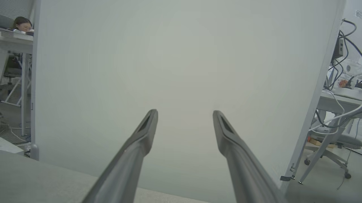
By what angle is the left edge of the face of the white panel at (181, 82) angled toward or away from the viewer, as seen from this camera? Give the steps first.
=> Normal (right, down, forward): (-0.13, 0.13, -0.98)
Result: 7 deg away from the viewer
